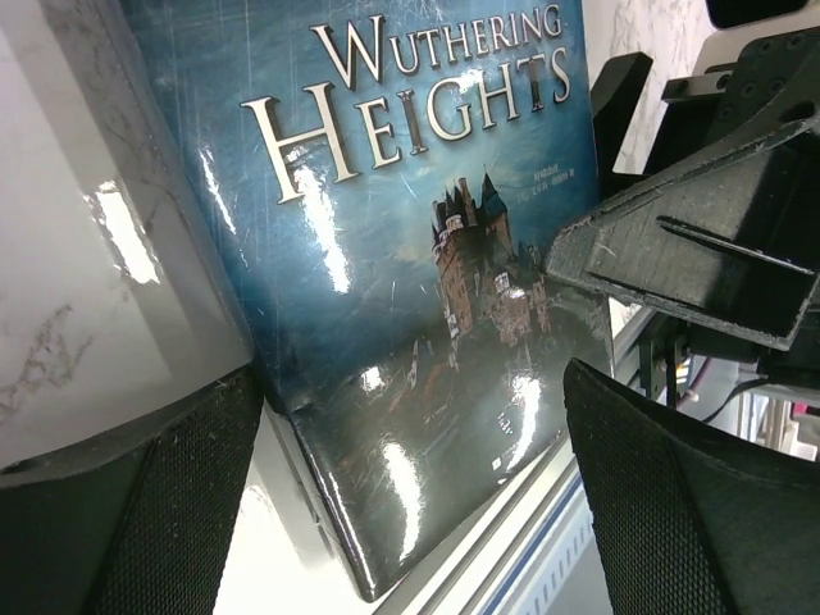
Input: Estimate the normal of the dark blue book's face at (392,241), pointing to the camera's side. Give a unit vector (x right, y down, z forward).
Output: [0.61, 0.18, -0.77]
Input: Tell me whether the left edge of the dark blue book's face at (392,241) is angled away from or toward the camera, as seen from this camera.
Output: toward
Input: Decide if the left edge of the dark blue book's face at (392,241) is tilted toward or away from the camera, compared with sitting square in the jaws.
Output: toward
